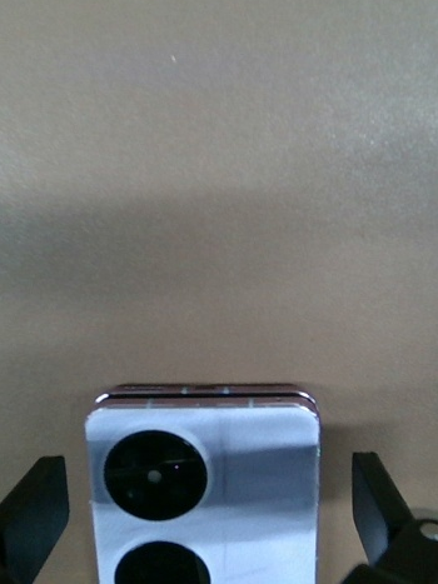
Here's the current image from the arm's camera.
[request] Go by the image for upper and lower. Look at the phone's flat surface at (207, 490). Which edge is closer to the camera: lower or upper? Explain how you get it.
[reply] Normal (right, down, forward): [-0.01, 0.22, -0.98]
Result: upper
